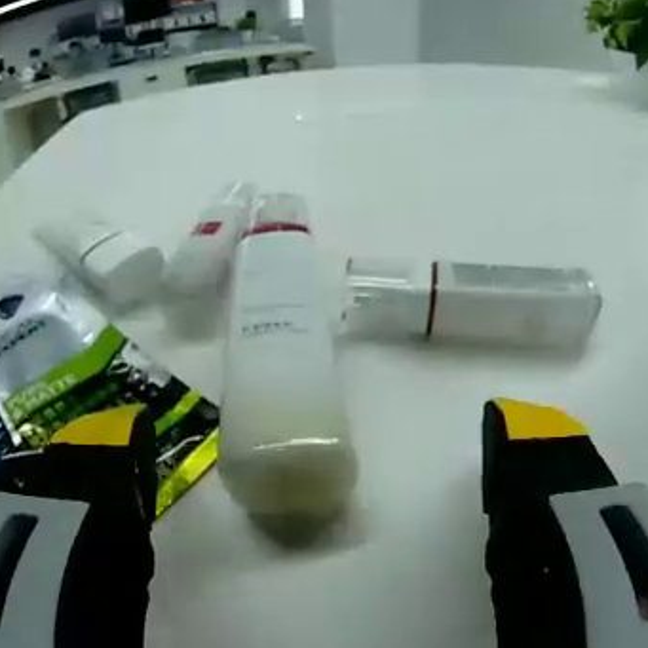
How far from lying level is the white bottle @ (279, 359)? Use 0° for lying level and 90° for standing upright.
1 degree.

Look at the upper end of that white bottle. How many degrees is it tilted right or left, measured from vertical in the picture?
Left by 4 degrees.

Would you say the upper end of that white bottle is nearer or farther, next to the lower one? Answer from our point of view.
Farther.

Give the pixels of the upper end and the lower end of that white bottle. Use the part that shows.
(269, 194) and (293, 521)

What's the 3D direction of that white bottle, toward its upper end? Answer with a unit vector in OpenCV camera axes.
(-0.13, -0.68, 0.72)

